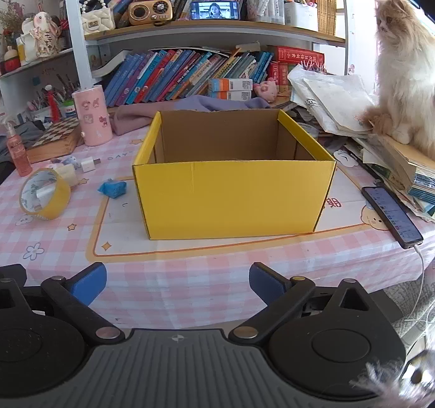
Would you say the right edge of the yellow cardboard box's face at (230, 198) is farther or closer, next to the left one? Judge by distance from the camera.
Farther.
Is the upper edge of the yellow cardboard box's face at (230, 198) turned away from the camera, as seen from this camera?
No.
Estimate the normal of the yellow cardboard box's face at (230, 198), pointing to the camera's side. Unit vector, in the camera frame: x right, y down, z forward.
(0.10, 0.62, -0.78)
